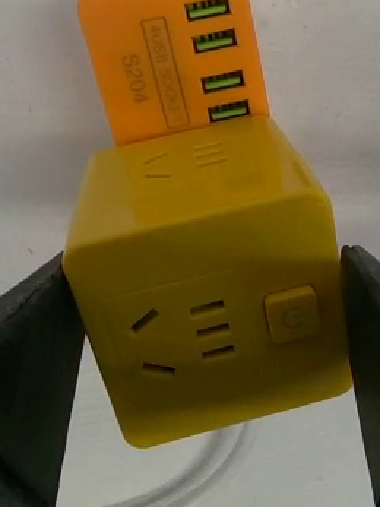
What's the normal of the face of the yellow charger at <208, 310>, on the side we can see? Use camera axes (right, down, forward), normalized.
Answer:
(0.06, 0.44, -0.89)
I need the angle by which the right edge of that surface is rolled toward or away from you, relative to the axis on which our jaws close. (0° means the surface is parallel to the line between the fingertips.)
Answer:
Away by 8°.
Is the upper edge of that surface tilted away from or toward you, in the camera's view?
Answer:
Toward.
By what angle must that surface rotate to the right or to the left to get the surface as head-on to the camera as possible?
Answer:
Turn it left by 6°.
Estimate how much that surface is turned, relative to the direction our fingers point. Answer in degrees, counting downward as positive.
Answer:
-31
